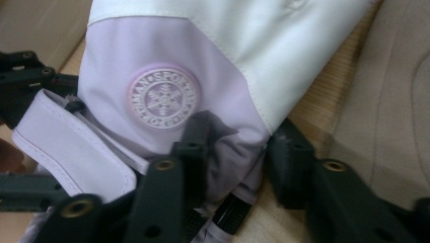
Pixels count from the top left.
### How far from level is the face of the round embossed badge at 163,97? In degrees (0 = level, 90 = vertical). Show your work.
Normal (right, down, forward): (-0.03, 0.37, -0.93)
Up: (-0.45, -0.31, -0.84)
Result: 47°

